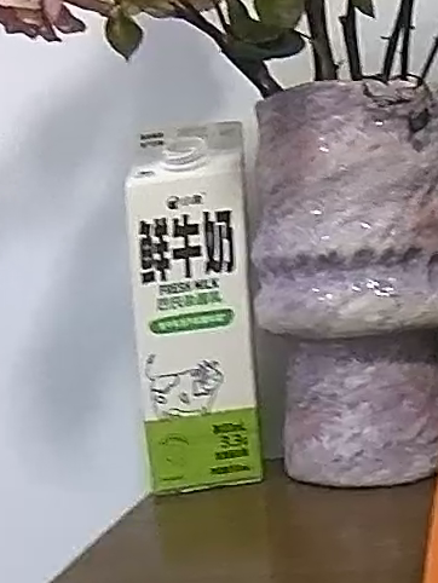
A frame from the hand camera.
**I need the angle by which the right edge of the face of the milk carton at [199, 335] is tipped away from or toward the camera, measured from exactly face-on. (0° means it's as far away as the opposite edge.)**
toward the camera by 5 degrees

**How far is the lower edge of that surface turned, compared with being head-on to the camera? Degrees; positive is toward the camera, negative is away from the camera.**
-5

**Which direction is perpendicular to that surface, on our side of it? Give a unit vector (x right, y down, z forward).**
(-0.08, 0.04, -1.00)

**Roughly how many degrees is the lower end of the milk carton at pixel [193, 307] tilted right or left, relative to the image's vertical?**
right by 5 degrees

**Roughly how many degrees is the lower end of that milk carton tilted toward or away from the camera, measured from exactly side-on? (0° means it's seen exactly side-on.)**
away from the camera by 2 degrees

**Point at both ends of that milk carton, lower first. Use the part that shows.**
[212, 489] and [184, 125]

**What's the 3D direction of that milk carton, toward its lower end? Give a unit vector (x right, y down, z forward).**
(0.10, 0.99, 0.02)

